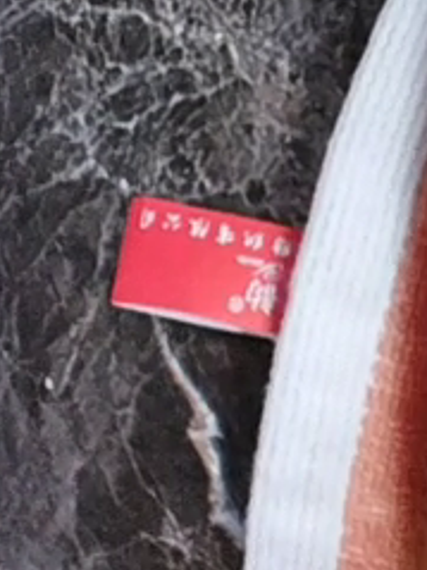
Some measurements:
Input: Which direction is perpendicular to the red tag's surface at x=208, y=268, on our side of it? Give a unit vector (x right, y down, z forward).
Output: [-0.28, 0.06, -0.96]
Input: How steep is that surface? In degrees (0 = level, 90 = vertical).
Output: 6°
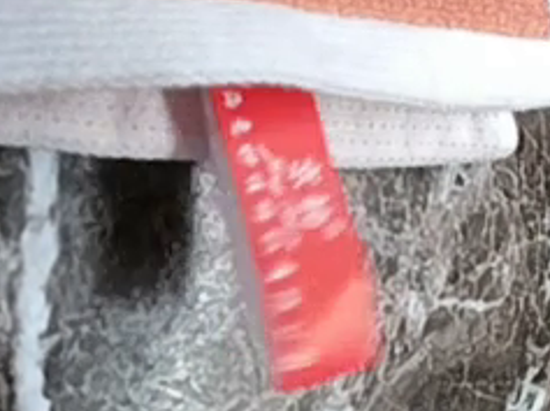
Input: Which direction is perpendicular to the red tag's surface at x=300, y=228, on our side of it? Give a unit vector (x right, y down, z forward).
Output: [0.24, -0.13, -0.96]
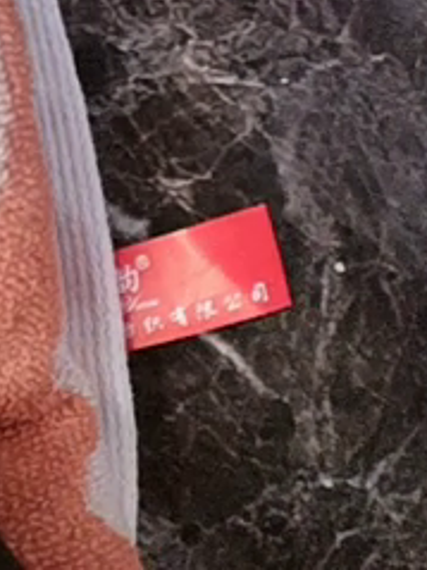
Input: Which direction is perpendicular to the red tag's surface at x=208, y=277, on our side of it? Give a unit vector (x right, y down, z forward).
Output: [0.22, 0.00, -0.98]
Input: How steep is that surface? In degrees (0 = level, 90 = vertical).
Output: 7°
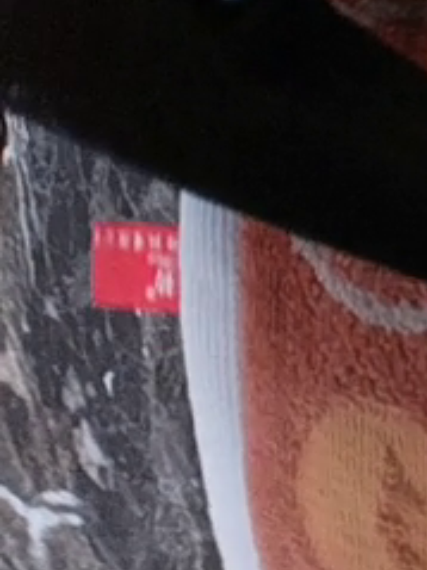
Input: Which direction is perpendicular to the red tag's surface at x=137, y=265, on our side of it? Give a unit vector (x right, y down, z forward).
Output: [-0.70, 0.16, -0.69]
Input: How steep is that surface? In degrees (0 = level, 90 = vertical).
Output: 3°
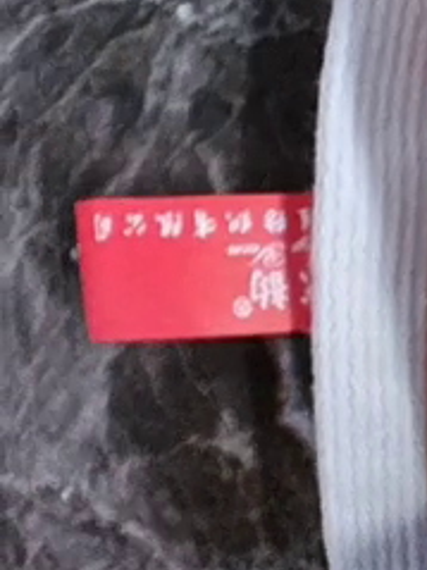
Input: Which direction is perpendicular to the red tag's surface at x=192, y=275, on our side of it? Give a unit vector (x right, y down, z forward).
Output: [-0.16, 0.13, -0.98]
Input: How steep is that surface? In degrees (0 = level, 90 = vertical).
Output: 1°
